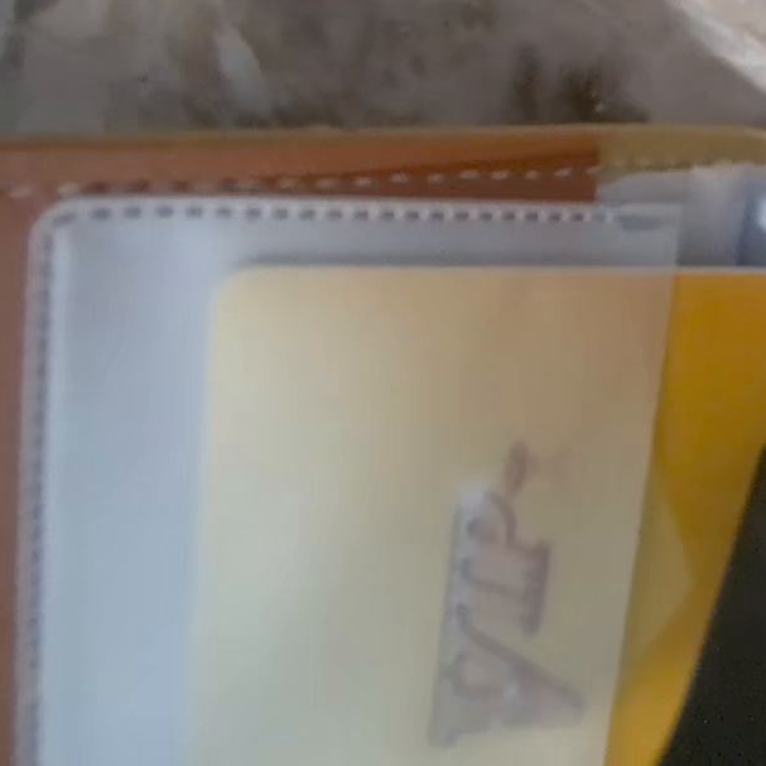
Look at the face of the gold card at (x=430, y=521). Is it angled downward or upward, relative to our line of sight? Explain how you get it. Normal (right, down, forward): x=-0.08, y=0.48, z=-0.87
Result: downward
